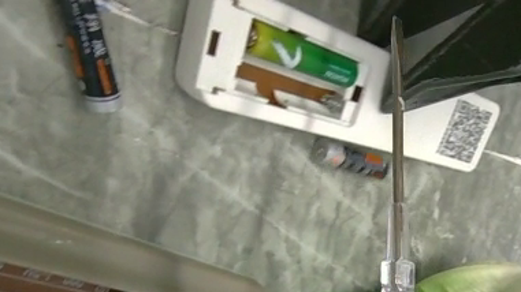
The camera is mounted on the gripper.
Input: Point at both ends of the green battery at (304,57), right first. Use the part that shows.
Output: (357,76) and (249,36)
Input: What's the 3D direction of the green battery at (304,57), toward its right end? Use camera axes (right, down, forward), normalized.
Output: (0.83, 0.13, 0.55)
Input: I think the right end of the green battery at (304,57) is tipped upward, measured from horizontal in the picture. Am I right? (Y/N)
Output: N
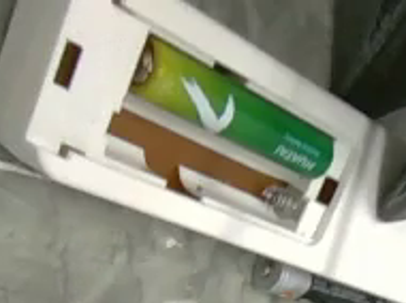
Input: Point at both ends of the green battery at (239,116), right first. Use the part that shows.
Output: (332,161) and (137,66)
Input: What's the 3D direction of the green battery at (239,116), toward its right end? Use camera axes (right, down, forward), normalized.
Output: (0.78, 0.28, 0.56)
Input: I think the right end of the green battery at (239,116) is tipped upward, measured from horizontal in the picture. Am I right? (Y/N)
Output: N
